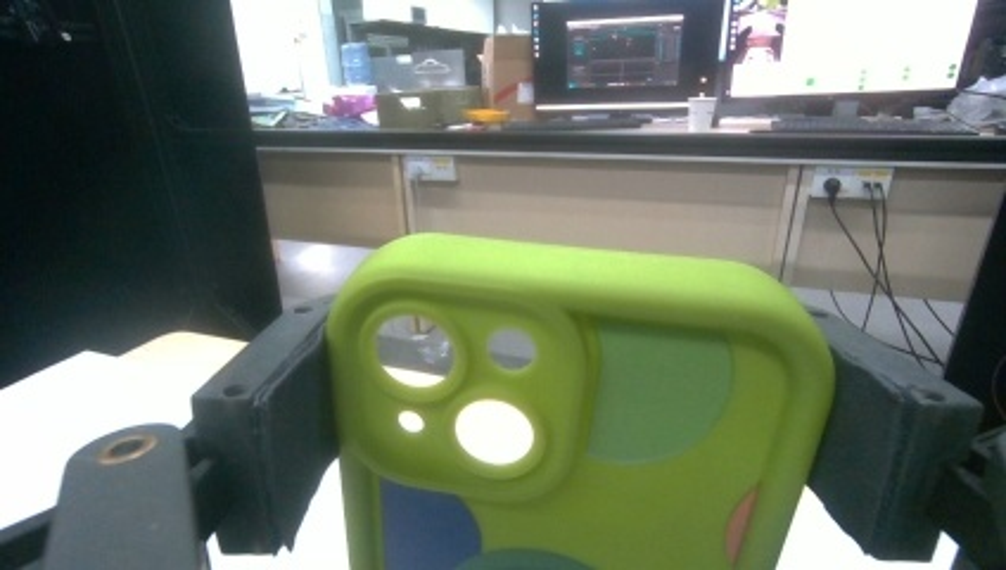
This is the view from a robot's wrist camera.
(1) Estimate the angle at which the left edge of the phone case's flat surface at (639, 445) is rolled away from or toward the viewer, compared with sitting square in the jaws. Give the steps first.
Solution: Normal (right, down, forward): x=-0.11, y=0.26, z=-0.96
Line between the fingertips: x=1.00, y=0.01, z=0.01
Result: Away by 6°.
